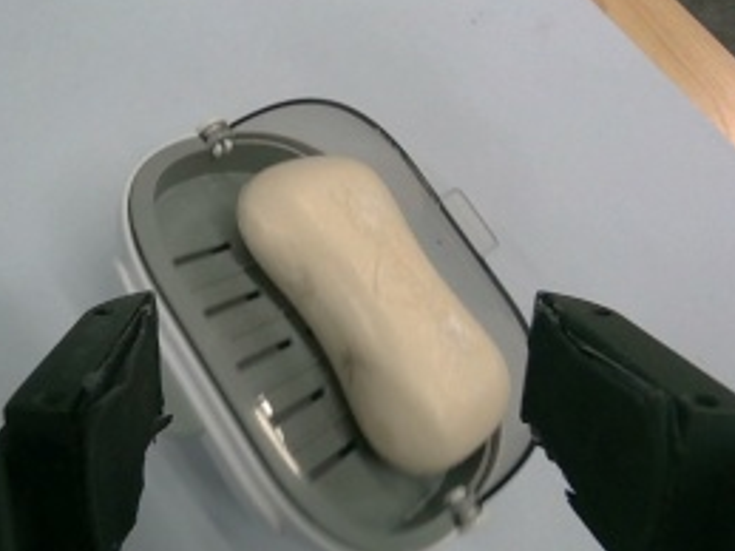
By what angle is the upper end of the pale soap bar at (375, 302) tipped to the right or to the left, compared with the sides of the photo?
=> 33 degrees to the left
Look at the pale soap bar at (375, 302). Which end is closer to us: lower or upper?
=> The lower end
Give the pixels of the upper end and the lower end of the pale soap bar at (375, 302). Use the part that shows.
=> (280, 159) and (473, 452)
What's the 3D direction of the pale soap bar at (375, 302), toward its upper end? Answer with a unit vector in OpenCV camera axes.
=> [-0.54, -0.82, 0.18]
